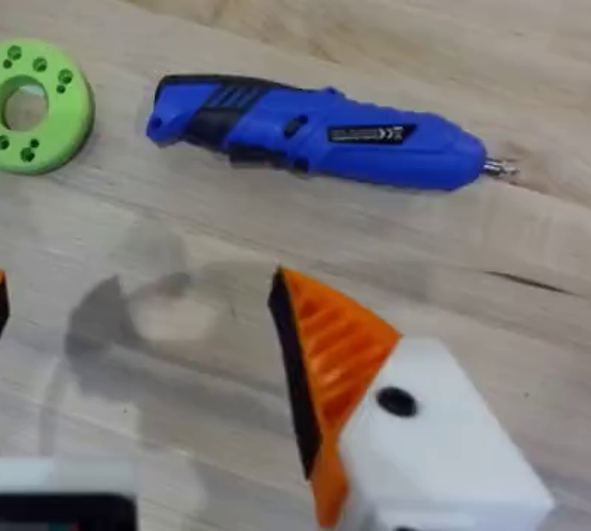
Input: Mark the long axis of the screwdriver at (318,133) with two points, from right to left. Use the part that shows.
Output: (515,176) and (152,98)
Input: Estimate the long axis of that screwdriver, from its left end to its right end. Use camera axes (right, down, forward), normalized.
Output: (0.95, 0.24, 0.18)
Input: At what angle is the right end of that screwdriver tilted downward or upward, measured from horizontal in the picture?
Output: Downward by 12 degrees
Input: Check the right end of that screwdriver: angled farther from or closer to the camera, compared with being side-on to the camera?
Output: Farther from the camera
